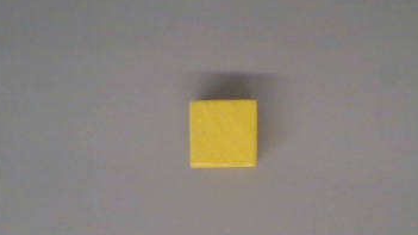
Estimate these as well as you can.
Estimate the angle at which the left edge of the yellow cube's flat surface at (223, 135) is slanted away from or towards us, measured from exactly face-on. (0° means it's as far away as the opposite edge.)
0°.
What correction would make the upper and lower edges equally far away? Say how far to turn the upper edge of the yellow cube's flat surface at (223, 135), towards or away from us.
Turn it towards us by 5°.
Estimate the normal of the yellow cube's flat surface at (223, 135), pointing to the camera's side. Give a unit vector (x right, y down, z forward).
[-0.02, -0.11, -0.99]
